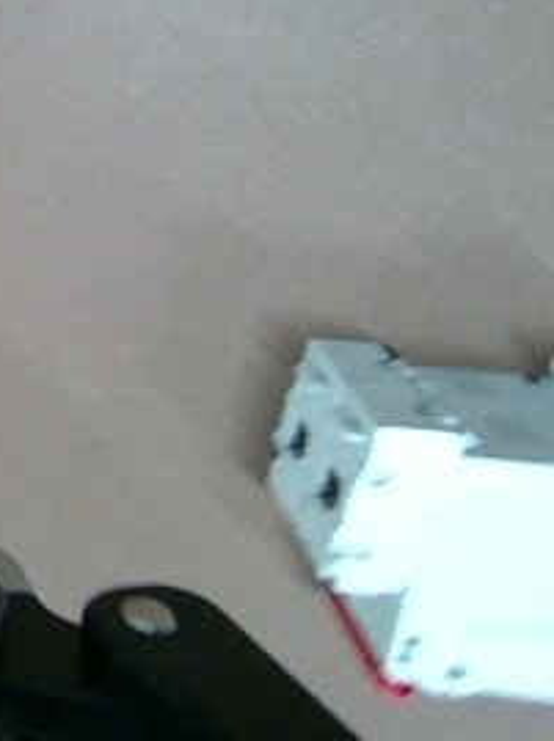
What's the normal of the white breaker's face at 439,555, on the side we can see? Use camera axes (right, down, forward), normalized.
x=0.30, y=0.53, z=-0.80
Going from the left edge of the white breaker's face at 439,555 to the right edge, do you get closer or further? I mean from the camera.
Further.
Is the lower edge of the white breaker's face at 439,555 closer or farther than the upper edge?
Farther.
